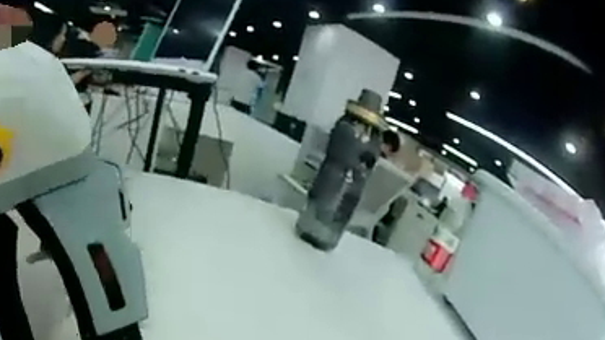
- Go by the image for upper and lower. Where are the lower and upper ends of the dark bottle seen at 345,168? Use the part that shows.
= 314,245 and 369,91
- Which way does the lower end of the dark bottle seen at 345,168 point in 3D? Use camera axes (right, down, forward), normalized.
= x=-0.37, y=0.93, z=0.09
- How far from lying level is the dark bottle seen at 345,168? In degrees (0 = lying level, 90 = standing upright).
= 88°
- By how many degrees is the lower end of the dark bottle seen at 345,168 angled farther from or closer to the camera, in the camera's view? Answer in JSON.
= {"direction": "farther", "degrees": 2}
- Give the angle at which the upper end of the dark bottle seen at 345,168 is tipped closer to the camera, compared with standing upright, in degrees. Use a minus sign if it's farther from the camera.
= -2
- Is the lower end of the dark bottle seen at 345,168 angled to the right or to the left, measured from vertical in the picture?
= left
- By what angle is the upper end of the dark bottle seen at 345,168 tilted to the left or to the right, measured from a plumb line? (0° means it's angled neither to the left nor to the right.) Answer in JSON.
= {"direction": "left", "degrees": 1}
